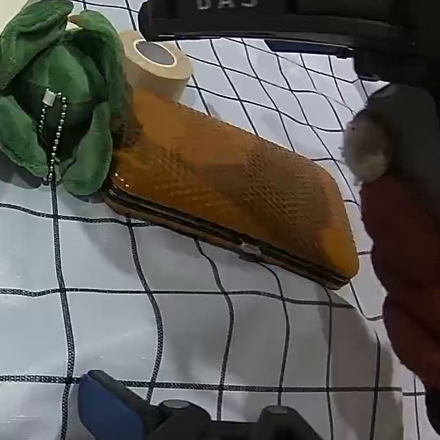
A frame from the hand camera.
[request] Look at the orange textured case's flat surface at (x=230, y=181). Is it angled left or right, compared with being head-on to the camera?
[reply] right
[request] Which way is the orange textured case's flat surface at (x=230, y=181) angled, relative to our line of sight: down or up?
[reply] up
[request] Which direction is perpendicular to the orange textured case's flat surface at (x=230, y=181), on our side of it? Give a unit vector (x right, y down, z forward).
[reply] [0.50, -0.57, -0.65]
